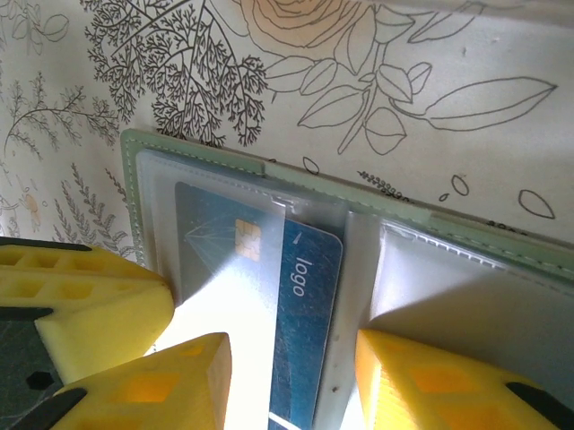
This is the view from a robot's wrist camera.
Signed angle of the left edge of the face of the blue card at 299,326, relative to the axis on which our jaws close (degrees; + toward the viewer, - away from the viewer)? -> -33
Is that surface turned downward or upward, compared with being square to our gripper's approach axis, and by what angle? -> Up by 4°.
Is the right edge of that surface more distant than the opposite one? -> No.
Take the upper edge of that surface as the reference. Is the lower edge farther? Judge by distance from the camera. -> Yes.
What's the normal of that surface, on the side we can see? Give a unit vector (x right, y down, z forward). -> x=-0.54, y=0.31, z=-0.78
